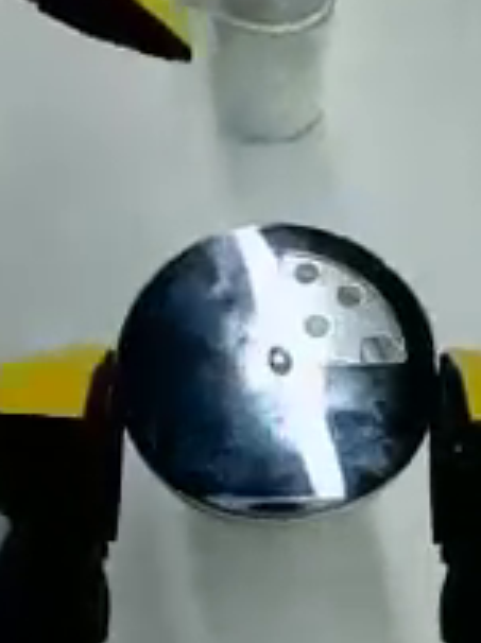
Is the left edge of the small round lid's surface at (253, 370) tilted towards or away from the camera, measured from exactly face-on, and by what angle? 6 deg away
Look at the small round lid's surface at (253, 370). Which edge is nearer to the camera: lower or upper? Lower
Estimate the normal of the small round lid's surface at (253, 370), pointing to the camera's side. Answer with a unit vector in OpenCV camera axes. (-0.12, -0.25, -0.96)
